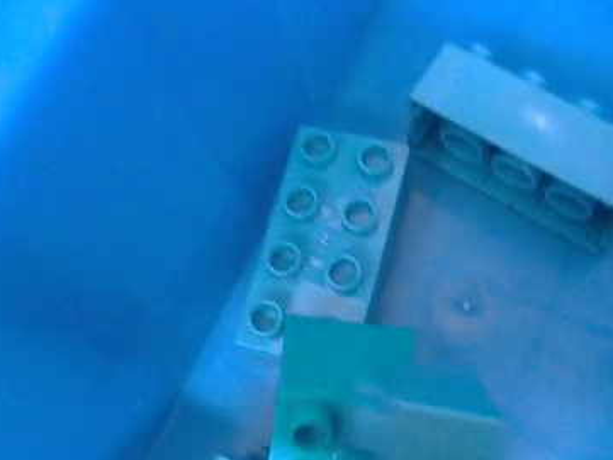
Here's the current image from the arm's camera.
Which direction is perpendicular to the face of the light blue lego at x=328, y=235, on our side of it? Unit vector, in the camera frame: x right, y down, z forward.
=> [-0.10, -0.29, -0.95]
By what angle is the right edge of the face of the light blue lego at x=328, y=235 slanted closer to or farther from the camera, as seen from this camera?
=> closer by 4°
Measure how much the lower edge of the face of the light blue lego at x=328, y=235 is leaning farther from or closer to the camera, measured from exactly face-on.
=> closer by 16°
